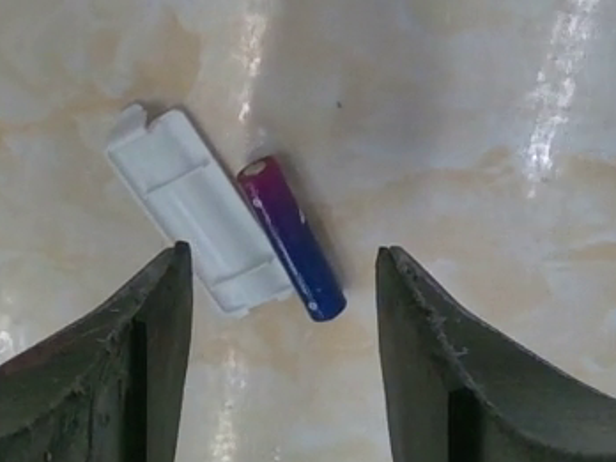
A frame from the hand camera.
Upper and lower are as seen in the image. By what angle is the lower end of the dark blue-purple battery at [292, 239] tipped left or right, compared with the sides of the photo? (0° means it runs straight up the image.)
29° right.
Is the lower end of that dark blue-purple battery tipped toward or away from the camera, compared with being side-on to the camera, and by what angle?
20° away from the camera.
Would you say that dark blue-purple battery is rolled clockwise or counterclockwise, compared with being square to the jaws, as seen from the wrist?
Counterclockwise.
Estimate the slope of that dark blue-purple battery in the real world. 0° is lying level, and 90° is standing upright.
5°.
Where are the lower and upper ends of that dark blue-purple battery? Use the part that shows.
[335, 316] and [251, 163]
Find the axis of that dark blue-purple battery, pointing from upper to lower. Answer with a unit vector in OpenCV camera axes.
(0.45, 0.83, 0.34)
